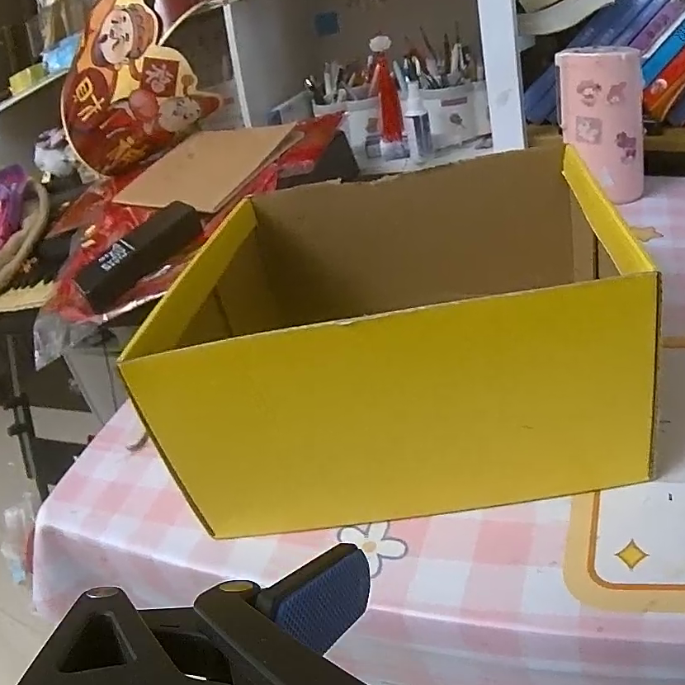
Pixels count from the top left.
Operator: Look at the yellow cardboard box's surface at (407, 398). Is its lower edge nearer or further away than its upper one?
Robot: further away
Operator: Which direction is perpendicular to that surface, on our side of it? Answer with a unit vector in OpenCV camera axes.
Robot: x=-0.11, y=0.53, z=-0.84
